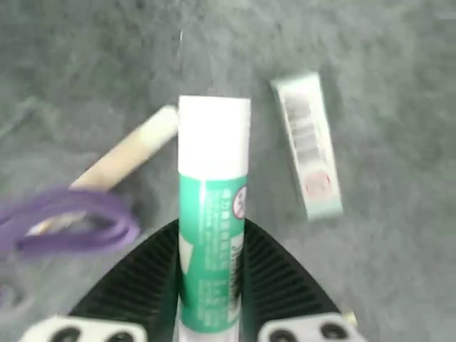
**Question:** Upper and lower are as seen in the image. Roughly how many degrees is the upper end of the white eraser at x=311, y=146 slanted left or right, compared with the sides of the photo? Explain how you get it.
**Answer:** Ends: upper x=299, y=73; lower x=324, y=218
Result: 10 deg left

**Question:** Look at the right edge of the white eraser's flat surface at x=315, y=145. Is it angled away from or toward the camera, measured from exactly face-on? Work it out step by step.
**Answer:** Normal (right, down, forward): (0.17, 0.29, -0.94)
Result: away

